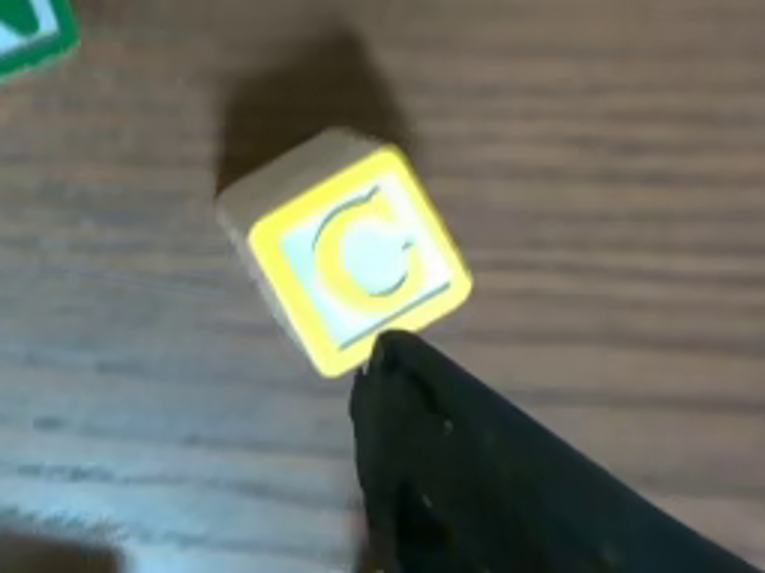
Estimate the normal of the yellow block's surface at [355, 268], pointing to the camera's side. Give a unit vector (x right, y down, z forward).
[0.34, 0.26, -0.90]
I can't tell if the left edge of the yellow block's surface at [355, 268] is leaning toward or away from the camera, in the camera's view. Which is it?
Toward
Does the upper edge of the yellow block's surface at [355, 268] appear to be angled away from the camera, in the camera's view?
No
